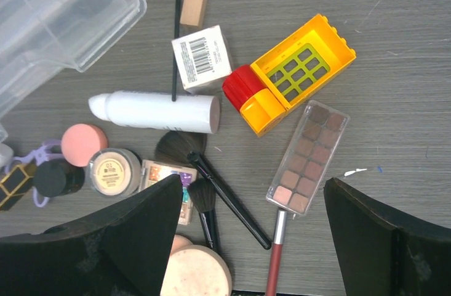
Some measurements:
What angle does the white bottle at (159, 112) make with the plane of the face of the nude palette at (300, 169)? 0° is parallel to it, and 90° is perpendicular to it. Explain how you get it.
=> Ends: left (88, 104); right (219, 119)
Axis, right to left (right, down, forward): (-0.96, -0.12, 0.24)
Other normal: (-0.25, -0.01, -0.97)
Result: 0°
